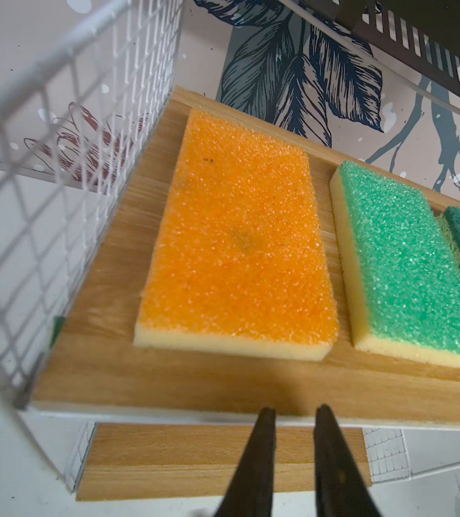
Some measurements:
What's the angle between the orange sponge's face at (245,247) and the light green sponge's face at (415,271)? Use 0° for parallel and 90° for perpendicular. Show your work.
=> Normal (right, down, forward): (0.23, -0.56, -0.80)
Other normal: (0.24, -0.59, -0.77)
Result: 2 deg
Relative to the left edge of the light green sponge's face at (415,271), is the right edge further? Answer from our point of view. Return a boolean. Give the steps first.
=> Normal (right, down, forward): (0.24, -0.59, -0.77)
Result: True
